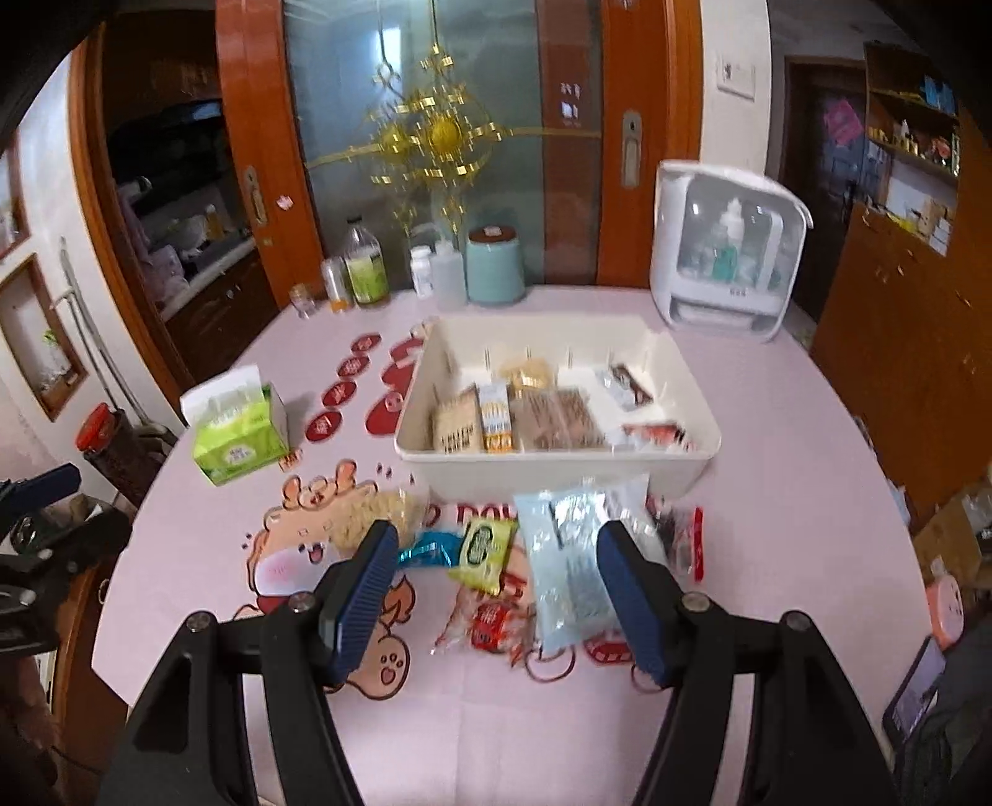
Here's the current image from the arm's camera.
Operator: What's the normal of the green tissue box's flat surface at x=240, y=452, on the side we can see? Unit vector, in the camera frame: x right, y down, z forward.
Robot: x=0.45, y=0.58, z=-0.68
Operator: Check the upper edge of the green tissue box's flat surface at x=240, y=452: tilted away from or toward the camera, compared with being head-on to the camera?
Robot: Toward
